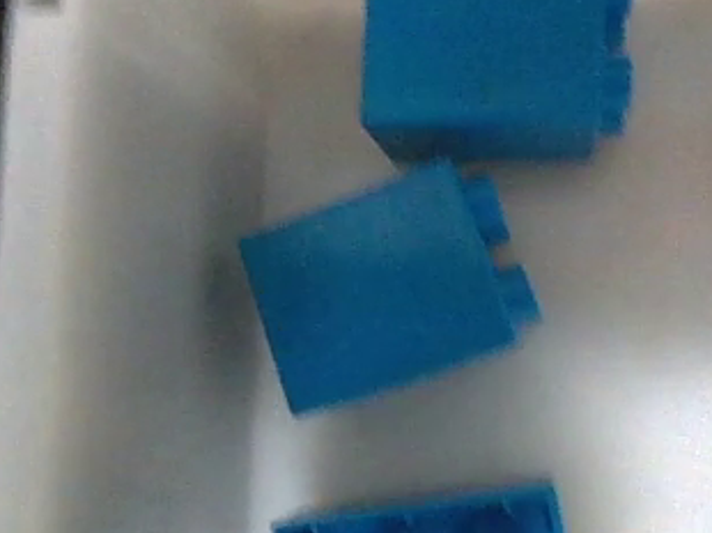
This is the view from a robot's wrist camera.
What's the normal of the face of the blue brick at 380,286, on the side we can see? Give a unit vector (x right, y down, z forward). x=-0.18, y=-0.07, z=-0.98
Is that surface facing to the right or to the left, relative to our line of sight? To the left
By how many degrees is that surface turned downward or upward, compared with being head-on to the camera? Upward by 3°
